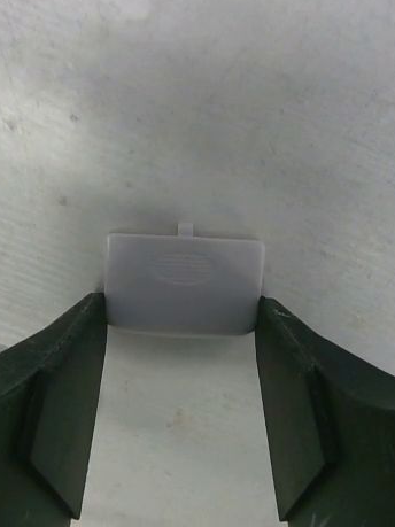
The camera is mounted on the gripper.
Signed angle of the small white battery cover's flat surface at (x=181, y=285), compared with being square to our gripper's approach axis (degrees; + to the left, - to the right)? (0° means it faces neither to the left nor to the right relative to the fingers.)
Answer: 0
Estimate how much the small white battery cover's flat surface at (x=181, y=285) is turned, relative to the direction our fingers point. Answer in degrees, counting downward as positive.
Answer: -32
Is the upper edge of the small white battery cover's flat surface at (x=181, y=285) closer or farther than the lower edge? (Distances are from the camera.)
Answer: closer
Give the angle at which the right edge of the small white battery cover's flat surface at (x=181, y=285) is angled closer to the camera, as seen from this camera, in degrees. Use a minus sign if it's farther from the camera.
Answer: 0
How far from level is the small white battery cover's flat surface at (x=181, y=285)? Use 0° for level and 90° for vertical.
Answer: 9 degrees
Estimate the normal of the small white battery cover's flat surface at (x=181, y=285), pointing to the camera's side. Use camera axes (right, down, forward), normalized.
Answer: [0.03, 0.33, -0.94]
